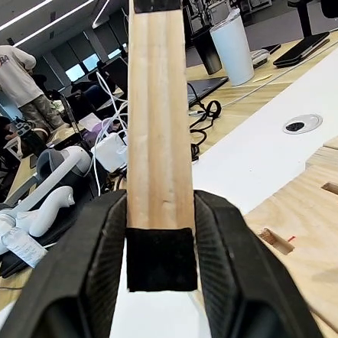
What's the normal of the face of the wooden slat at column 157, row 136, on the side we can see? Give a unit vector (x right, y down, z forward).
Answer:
(-0.02, -0.32, -0.95)
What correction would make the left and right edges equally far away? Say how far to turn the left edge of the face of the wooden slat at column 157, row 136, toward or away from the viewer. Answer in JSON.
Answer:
{"turn": "toward", "degrees": 4}
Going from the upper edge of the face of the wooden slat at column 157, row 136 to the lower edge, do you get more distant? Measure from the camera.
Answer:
No
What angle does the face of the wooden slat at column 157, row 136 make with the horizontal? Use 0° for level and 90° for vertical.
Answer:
47°
